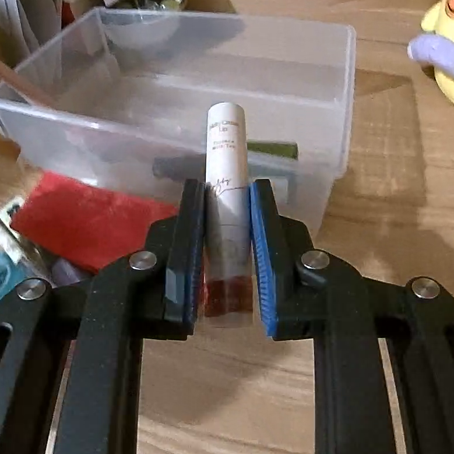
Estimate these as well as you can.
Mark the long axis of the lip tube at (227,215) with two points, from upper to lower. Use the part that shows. (227,102) and (226,326)
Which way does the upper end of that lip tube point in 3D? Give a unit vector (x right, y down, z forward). [0.00, -0.95, 0.31]
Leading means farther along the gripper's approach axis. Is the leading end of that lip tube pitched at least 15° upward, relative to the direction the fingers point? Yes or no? yes
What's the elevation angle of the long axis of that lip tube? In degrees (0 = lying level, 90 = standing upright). 15°
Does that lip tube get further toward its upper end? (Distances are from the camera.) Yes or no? yes
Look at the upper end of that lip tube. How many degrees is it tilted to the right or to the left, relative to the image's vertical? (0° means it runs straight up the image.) 0°
